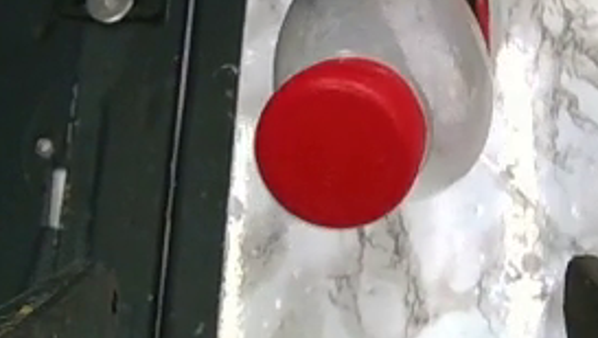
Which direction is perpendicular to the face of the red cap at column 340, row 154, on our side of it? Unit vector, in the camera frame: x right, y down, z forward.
[-0.28, 0.27, -0.92]

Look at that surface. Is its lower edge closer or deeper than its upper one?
deeper

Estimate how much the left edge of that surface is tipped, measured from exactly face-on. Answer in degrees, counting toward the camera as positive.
-14

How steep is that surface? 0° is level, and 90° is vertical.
34 deg

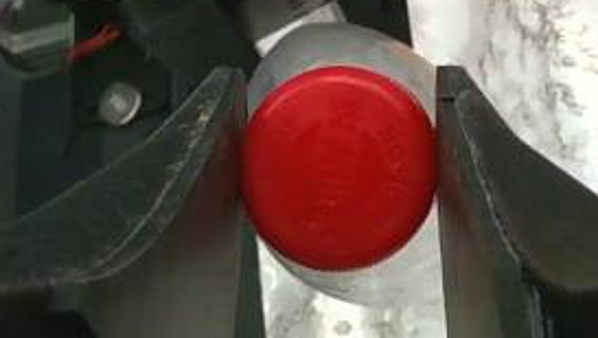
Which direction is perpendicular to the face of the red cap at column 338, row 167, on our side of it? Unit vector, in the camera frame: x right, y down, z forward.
[-0.10, 0.10, -0.99]

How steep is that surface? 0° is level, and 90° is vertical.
25 deg

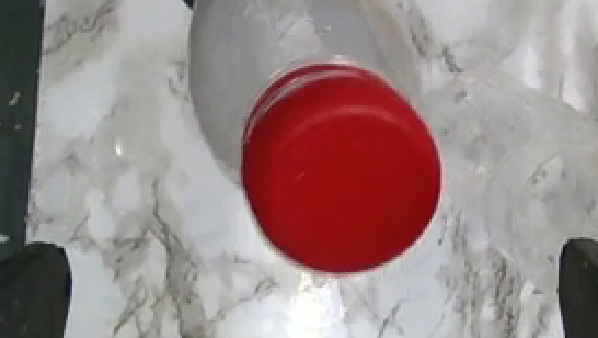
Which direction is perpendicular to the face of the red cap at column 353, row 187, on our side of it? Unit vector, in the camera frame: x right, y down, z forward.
[0.06, 0.28, -0.96]

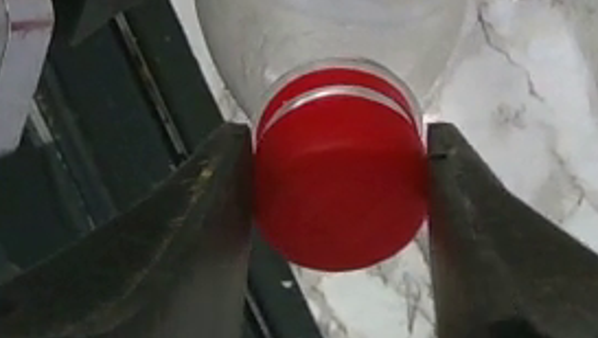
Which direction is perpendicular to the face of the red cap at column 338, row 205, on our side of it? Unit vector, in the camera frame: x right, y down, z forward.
[-0.02, 0.59, -0.81]

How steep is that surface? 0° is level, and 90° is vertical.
22 deg

